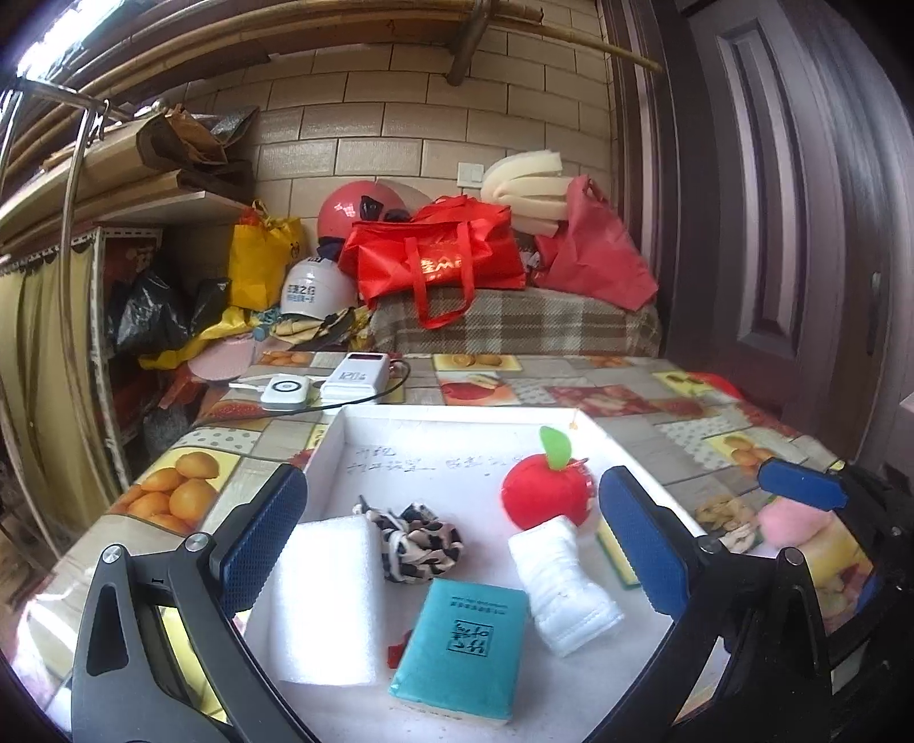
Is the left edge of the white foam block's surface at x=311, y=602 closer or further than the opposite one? further
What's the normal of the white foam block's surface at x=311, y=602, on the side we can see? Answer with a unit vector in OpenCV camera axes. x=-0.11, y=-0.54, z=-0.83
